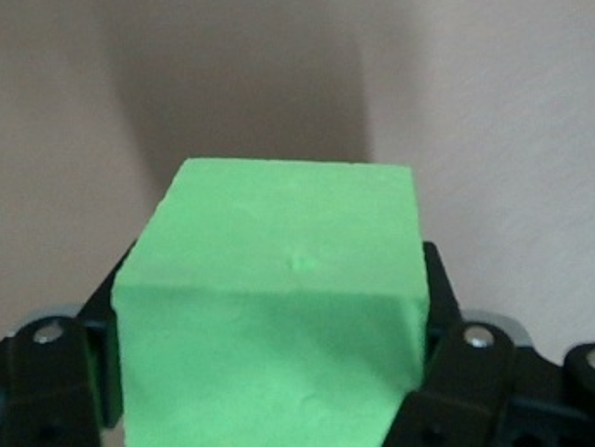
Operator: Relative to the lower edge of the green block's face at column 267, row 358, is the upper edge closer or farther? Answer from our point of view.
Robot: Closer
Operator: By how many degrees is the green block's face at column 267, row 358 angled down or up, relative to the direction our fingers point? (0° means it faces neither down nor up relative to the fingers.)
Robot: Down by 3 deg
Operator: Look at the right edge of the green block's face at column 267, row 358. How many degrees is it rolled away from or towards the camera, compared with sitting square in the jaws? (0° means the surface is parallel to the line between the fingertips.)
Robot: Towards the camera by 2 deg
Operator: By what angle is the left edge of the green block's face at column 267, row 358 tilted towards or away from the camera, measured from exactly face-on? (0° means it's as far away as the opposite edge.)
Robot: Away from the camera by 8 deg
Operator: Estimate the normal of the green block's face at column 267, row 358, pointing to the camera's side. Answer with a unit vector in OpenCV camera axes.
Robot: [-0.08, 0.39, -0.92]
